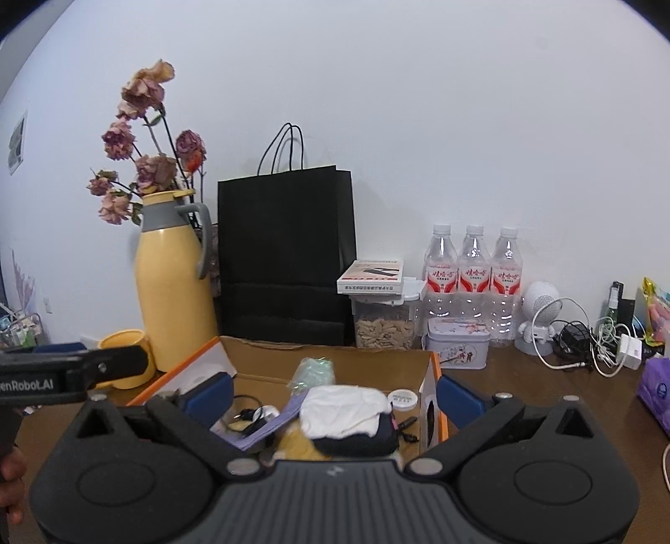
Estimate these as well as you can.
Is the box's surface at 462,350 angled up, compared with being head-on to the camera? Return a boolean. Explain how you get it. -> Normal (right, down, forward): (-0.21, 0.18, -0.96)
Result: false
